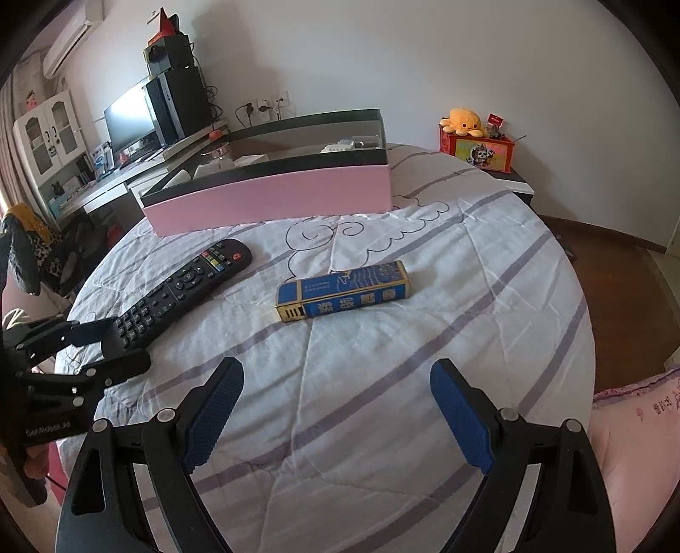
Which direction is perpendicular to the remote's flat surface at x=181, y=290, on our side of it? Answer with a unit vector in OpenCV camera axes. [-0.02, -0.69, -0.73]
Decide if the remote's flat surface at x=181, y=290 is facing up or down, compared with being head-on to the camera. up
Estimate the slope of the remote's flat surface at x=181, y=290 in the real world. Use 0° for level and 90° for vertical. 7 degrees
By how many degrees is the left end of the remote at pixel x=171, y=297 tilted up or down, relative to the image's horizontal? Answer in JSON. {"direction": "down", "degrees": 39}
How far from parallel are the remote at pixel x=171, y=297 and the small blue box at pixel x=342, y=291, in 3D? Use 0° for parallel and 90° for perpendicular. 40 degrees
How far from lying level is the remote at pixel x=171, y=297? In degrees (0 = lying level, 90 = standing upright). 2 degrees
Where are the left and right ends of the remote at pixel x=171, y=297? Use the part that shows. x=104, y=357 and x=245, y=242
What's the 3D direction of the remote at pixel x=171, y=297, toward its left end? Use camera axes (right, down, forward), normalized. [-0.65, 0.57, -0.51]
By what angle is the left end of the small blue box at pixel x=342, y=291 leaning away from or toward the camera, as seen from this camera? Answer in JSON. {"direction": "toward", "degrees": 1}
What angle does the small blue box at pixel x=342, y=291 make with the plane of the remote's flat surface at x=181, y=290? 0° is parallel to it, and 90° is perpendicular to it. 7 degrees
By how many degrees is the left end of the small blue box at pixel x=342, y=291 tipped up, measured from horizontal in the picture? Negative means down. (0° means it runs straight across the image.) -13
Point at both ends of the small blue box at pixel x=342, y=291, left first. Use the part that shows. x=276, y=306 and x=408, y=276
